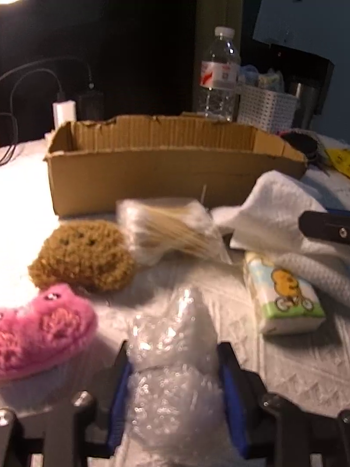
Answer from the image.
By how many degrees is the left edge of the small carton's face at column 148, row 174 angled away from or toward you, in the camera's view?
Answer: 8 degrees toward
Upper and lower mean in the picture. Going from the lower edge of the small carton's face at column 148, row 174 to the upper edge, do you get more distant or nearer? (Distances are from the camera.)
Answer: nearer
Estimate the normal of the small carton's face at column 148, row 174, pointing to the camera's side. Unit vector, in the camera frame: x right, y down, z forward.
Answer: x=0.18, y=0.73, z=-0.66
